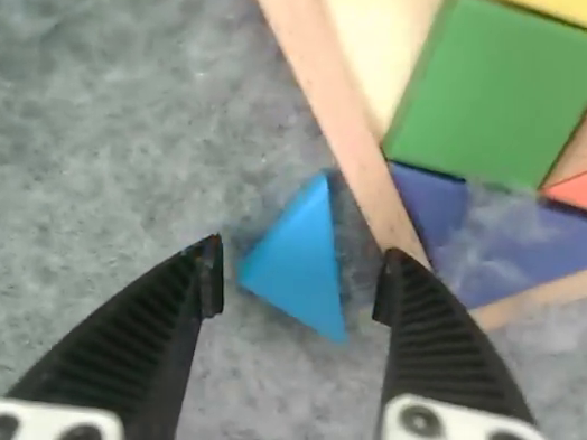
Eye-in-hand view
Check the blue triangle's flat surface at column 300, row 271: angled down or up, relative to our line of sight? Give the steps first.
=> Normal (right, down, forward): (0.07, 0.52, -0.85)
Result: down
